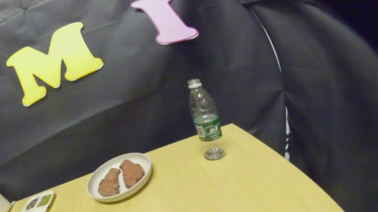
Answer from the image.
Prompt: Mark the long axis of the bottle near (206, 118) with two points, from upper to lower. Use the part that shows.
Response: (194, 78) and (214, 159)

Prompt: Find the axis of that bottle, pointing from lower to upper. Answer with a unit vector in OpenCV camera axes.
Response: x=-0.23, y=-0.97, z=-0.09

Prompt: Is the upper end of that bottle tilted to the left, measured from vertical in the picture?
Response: Yes.

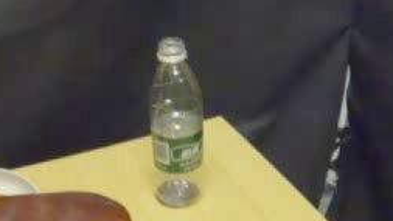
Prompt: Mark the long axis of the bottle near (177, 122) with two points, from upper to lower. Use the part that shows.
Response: (172, 37) and (176, 206)

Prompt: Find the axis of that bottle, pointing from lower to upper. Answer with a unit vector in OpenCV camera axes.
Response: x=-0.02, y=-0.94, z=-0.34

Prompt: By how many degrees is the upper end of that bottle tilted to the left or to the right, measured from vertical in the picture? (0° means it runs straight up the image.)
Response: Left by 2°.

